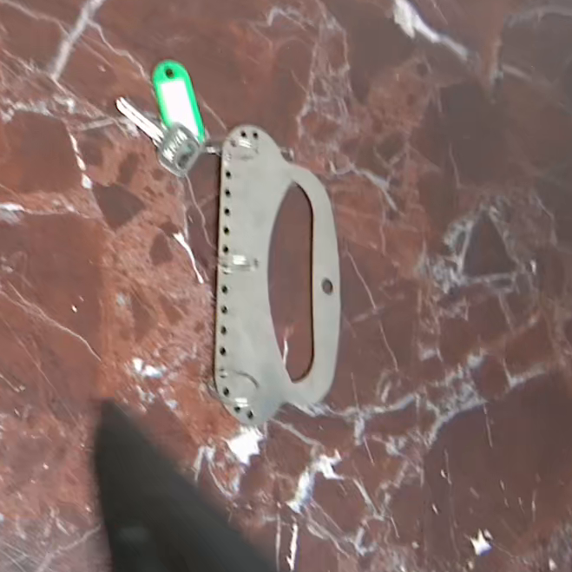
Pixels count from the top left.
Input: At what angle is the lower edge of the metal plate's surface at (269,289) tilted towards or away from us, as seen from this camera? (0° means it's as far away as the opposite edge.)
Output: towards by 1°
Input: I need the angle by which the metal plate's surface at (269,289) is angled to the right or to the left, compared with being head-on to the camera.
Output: right by 47°
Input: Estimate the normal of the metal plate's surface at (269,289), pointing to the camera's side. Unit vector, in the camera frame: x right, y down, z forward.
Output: [0.75, -0.01, -0.67]
